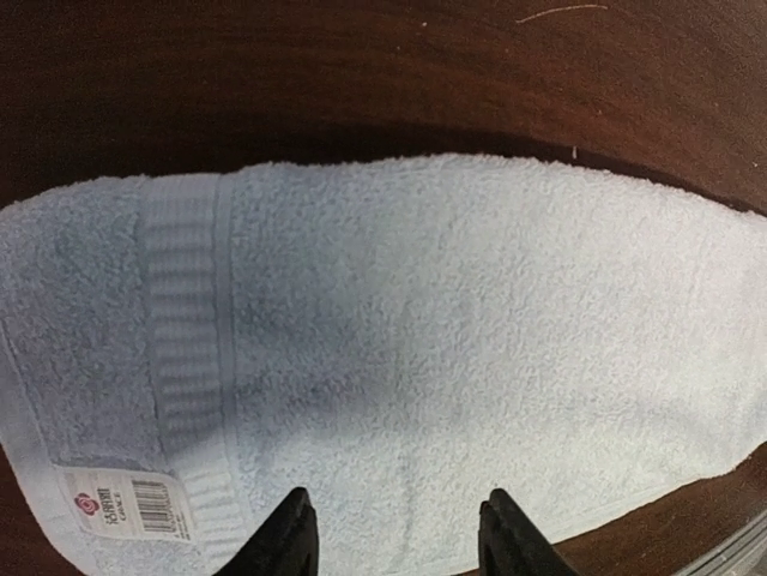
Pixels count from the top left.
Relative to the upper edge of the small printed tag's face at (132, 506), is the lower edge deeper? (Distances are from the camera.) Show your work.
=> Normal (right, down, forward): [0.25, 0.12, -0.96]
Result: yes
